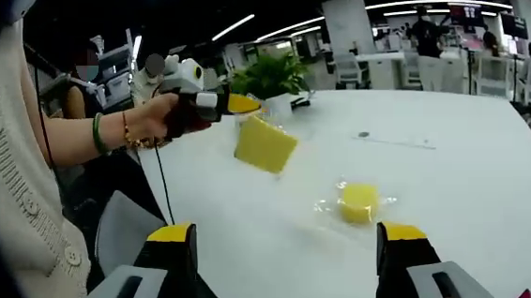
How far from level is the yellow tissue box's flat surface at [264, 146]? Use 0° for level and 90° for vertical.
64 degrees

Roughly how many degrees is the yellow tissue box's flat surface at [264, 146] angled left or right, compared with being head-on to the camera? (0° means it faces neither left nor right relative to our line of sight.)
Left by 6 degrees

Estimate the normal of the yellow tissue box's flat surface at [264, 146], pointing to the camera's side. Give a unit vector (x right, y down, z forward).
x=-0.10, y=-0.01, z=-1.00

